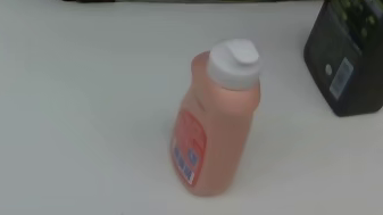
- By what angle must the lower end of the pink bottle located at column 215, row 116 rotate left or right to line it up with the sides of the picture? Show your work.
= Ends: lower column 197, row 195; upper column 233, row 37
Result: turn it right by 13°
